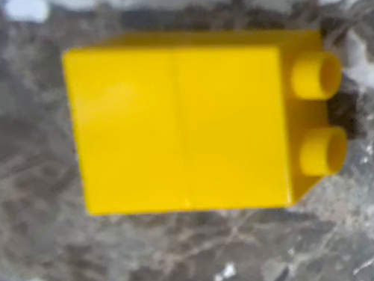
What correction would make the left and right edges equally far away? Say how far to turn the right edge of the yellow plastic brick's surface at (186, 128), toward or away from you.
Turn it away from me by 39°.
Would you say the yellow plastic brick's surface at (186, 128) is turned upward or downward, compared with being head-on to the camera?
Down.
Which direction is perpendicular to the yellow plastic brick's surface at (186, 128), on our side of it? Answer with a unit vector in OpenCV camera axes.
[-0.59, 0.34, -0.73]
